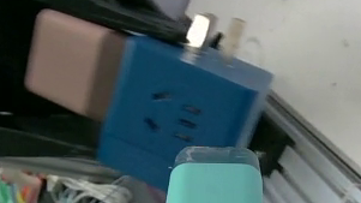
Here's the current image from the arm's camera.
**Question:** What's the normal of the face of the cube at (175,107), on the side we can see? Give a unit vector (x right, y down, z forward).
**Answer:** x=-0.27, y=0.22, z=-0.94

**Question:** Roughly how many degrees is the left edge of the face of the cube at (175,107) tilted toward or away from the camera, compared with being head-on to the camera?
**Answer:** 17° away from the camera

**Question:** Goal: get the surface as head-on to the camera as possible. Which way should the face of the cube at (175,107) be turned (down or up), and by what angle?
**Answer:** turn it 14° up

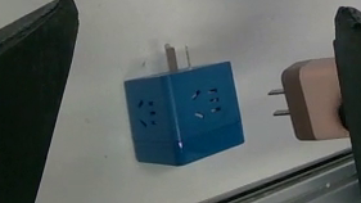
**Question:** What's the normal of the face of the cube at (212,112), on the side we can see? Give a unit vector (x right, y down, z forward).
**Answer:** x=0.56, y=-0.04, z=-0.82

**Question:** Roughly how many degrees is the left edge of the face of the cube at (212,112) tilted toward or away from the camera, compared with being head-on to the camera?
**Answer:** 38° toward the camera

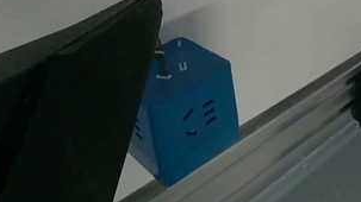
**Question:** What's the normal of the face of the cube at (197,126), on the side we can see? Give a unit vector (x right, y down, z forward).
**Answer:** x=0.56, y=0.37, z=-0.74

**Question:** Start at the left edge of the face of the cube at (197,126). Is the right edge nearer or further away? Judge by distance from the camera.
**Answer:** further away

